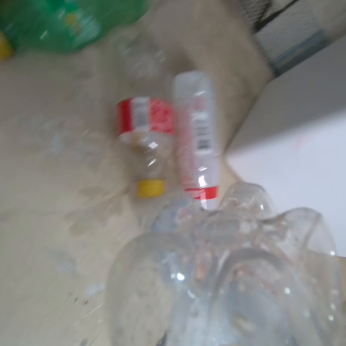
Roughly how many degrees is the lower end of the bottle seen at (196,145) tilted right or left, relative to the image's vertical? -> Right by 5°
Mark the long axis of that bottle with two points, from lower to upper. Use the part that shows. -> (201,210) and (189,70)
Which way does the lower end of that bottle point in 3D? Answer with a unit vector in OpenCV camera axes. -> [0.09, 0.99, 0.04]
